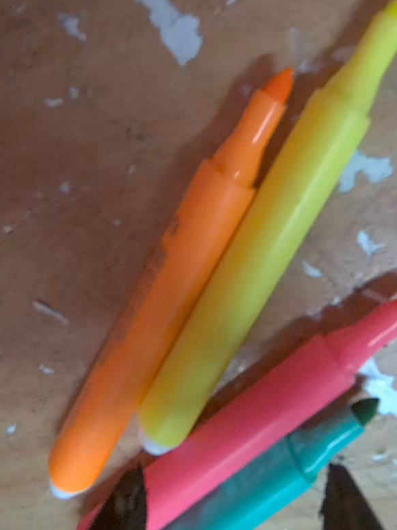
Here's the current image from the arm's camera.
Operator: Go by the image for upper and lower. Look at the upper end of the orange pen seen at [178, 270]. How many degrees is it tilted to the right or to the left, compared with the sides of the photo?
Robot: 28 degrees to the right.
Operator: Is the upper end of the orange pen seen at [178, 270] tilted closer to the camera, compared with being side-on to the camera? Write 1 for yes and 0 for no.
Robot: 1
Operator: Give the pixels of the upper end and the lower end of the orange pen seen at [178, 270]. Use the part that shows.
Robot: [286, 67] and [59, 497]
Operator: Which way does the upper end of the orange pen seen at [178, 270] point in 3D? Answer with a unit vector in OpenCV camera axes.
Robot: (0.47, -0.83, -0.30)
